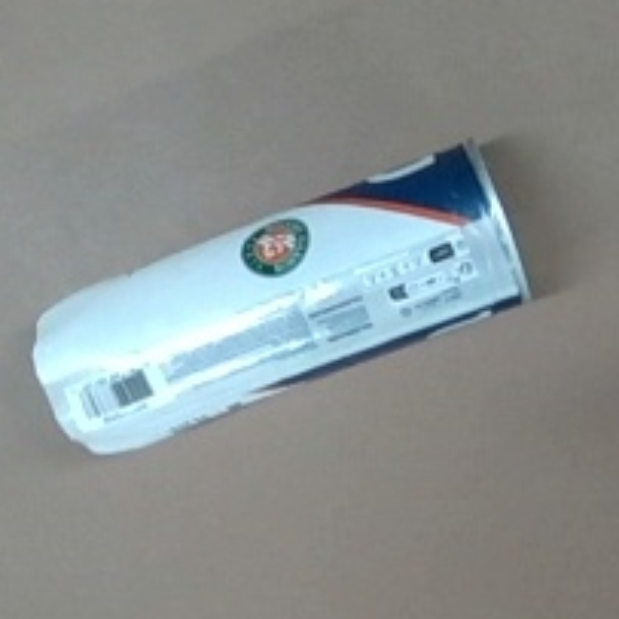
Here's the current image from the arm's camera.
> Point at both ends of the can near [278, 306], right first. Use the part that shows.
[503, 207] and [50, 406]
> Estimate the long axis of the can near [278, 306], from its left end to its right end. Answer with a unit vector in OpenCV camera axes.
[0.91, -0.40, -0.15]
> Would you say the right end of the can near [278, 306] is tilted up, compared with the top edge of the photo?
yes
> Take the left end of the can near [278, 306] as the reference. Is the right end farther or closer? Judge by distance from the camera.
closer
